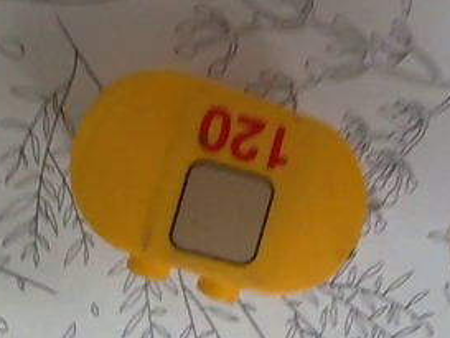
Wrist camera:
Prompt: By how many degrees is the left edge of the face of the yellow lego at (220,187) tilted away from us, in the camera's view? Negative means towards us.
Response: -6

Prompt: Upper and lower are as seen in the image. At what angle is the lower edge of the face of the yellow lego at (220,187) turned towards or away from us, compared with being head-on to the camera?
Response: Away from us by 6 degrees

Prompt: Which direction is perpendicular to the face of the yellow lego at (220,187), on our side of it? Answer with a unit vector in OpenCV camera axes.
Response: x=0.10, y=0.08, z=-0.99

